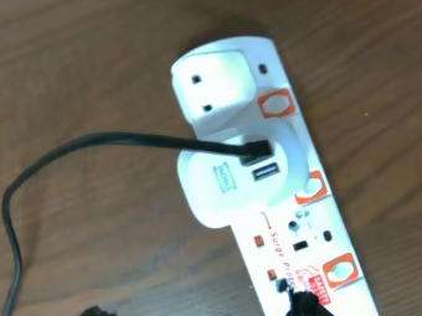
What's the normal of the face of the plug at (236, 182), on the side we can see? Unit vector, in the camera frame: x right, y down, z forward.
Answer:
(-0.09, -0.07, -0.99)
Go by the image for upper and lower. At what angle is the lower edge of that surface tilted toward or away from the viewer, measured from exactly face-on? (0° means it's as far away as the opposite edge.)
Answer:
toward by 1 degree
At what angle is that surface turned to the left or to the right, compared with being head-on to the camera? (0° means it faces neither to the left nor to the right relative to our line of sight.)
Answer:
left by 2 degrees
